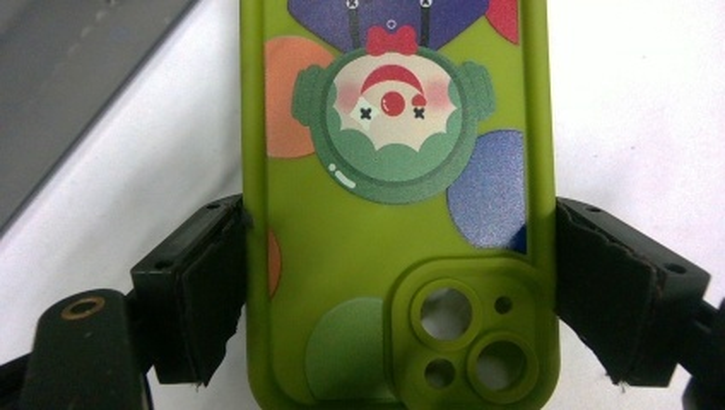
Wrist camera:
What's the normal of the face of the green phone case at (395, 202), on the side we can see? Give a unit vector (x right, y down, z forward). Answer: [-0.02, -0.02, -1.00]
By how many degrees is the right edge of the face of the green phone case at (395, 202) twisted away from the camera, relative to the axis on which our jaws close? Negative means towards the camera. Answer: -1
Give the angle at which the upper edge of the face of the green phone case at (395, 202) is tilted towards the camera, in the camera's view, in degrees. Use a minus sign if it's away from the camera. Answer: -2
